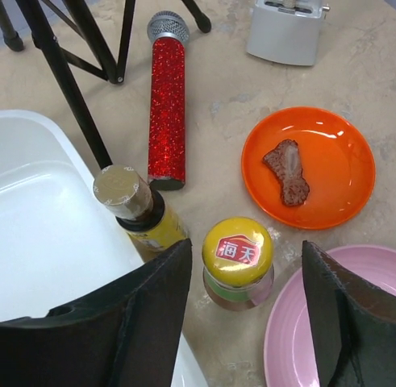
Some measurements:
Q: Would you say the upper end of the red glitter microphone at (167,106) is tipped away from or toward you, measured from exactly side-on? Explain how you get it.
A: Ends: upper (167,11); lower (167,189)
Axis, lower to upper (right, down, forward): (-0.04, -0.94, 0.33)
Result: Away from me.
